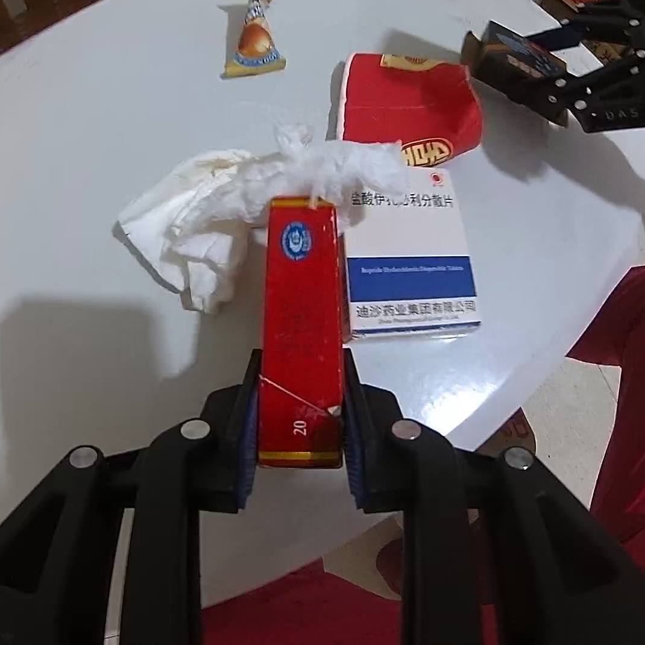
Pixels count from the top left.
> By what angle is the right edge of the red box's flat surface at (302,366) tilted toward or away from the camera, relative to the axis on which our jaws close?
toward by 2 degrees
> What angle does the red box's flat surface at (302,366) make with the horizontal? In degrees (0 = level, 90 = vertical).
14 degrees
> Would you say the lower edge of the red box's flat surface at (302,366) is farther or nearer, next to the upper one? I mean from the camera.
nearer
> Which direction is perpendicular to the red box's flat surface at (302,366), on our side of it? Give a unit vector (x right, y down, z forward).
x=0.03, y=-0.42, z=-0.91
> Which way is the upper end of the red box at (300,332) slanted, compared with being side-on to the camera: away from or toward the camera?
away
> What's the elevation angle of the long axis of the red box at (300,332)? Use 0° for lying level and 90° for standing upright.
13 degrees
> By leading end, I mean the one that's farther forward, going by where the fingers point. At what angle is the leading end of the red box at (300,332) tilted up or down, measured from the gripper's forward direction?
up by 42 degrees
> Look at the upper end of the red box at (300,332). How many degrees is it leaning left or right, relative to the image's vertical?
0 degrees
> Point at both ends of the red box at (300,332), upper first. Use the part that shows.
(301,197) and (299,467)
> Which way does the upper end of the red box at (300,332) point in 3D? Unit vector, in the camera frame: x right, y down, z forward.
x=-0.02, y=-0.91, z=0.41
